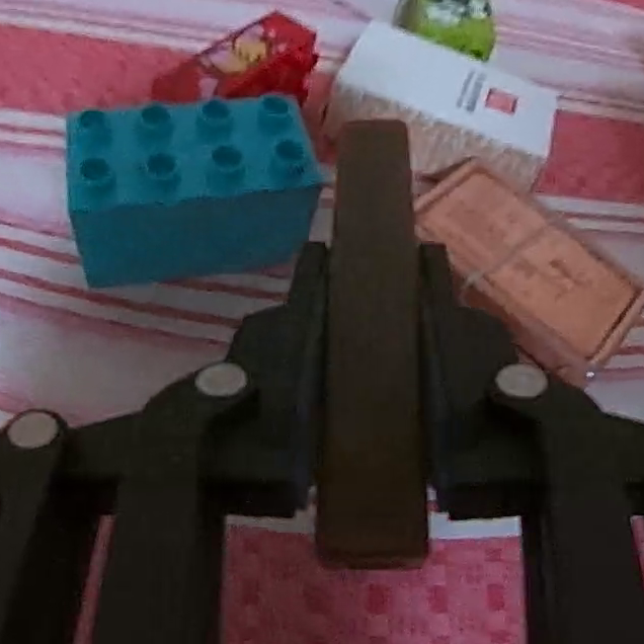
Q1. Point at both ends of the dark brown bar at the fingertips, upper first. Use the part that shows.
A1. 374,120 and 371,567

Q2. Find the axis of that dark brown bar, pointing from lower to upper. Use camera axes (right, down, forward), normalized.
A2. (0.06, -0.87, 0.49)

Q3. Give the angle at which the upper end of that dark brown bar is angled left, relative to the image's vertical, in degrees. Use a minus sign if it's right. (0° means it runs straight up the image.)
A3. 0

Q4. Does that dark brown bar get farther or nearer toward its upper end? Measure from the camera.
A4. farther

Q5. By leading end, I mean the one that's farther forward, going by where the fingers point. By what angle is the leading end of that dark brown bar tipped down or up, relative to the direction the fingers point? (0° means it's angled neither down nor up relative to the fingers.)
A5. up by 25°

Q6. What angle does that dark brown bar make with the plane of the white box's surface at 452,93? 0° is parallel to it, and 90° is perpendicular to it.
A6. 1°

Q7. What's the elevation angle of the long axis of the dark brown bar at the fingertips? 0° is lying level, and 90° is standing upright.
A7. 1°

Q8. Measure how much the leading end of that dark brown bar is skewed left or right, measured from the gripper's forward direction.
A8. right by 1°

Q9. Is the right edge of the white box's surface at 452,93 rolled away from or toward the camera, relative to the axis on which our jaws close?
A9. away from the camera

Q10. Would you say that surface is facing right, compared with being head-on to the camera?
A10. yes

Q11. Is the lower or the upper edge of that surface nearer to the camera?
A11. the lower edge

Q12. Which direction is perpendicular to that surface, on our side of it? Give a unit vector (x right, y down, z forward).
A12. (0.13, -0.47, -0.87)

